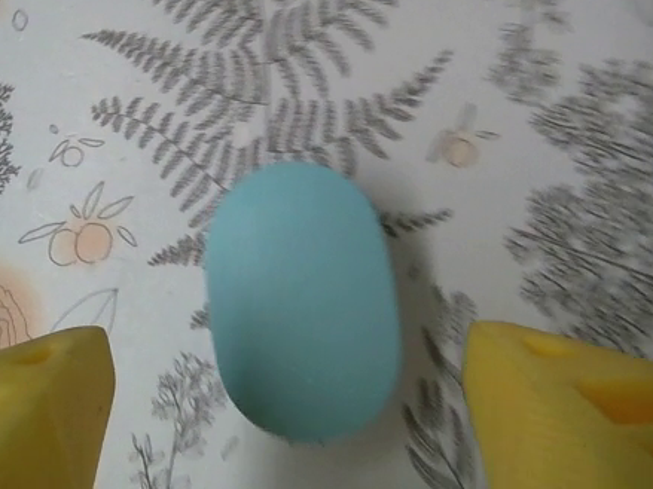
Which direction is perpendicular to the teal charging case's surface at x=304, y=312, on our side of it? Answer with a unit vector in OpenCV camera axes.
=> [0.00, 0.04, -1.00]
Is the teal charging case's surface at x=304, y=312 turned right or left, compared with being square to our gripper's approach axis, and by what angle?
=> Left by 5°
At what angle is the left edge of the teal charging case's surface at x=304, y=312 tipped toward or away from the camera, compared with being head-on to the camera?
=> Away by 2°
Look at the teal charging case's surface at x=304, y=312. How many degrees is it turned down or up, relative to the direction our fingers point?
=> Up by 34°
